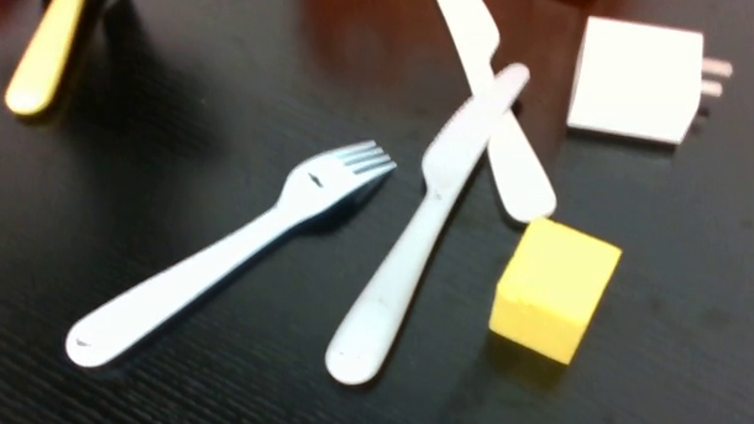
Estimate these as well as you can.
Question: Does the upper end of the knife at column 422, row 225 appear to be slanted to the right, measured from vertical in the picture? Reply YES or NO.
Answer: YES

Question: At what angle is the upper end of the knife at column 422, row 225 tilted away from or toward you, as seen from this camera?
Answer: Away from me by 33 degrees.

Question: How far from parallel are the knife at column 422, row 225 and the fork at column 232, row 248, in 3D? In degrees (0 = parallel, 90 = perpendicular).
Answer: 27 degrees.

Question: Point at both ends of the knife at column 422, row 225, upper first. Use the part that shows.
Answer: column 505, row 56 and column 344, row 384

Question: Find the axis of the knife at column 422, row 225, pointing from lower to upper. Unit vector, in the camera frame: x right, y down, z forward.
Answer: [0.40, -0.76, 0.51]

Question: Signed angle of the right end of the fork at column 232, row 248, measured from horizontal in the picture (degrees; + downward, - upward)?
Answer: -35

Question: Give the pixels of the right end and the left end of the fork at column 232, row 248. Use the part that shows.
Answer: column 381, row 142 and column 73, row 362

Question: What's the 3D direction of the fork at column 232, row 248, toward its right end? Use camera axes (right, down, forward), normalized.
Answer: [0.77, -0.57, 0.29]

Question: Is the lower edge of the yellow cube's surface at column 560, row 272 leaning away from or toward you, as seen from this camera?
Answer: Toward me.

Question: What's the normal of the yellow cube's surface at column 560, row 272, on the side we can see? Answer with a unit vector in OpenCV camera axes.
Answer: [-0.05, -0.52, -0.85]

